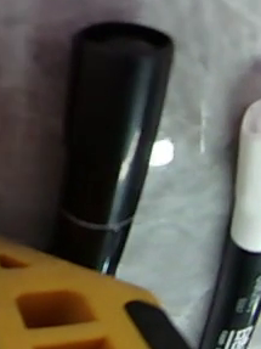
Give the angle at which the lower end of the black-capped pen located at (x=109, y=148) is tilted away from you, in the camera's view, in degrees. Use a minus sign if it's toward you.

29

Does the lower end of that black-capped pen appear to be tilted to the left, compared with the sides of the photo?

yes

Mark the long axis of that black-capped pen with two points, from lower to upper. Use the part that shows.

(x=83, y=271) and (x=126, y=22)

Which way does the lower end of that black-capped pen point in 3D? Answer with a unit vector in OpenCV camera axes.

[-0.15, 0.86, 0.49]

